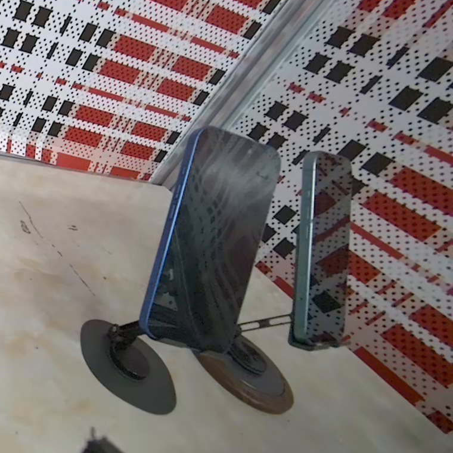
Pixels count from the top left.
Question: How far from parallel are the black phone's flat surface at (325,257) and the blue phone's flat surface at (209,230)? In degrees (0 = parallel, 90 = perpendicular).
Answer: 17°.

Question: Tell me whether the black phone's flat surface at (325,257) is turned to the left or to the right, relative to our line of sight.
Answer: Right.

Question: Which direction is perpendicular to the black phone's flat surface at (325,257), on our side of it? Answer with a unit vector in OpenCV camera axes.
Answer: [0.90, 0.00, -0.43]

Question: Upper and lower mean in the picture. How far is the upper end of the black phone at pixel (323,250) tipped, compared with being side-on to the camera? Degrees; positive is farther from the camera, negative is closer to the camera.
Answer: 1

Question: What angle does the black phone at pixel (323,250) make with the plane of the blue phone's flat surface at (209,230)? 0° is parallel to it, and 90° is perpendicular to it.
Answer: 4°.

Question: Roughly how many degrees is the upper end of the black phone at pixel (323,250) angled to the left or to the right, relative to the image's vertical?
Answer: Right by 3°.

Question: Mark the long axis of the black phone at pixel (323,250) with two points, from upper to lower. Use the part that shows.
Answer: (328,150) and (318,350)

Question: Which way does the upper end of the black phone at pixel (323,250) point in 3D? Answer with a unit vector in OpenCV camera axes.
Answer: [0.04, -1.00, 0.06]

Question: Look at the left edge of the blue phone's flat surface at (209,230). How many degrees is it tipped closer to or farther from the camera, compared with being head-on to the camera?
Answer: Closer by 47°.

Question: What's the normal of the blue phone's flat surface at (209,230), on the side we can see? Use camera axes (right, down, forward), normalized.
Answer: [0.74, 0.06, -0.67]

